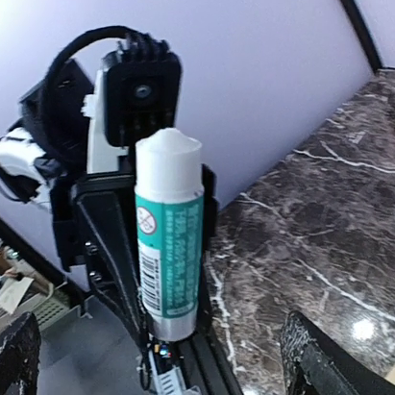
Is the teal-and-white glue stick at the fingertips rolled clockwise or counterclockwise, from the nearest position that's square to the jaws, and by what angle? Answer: counterclockwise by 2°
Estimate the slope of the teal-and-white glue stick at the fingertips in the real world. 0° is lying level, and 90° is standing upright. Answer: 54°
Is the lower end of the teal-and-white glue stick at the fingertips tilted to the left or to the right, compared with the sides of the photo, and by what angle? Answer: to the right by 1°
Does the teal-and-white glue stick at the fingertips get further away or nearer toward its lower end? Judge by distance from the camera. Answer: further away
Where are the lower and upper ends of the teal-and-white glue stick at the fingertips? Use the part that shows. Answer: (173, 341) and (167, 128)
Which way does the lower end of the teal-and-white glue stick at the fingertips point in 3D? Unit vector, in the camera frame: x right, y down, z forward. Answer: x=0.00, y=0.92, z=0.38
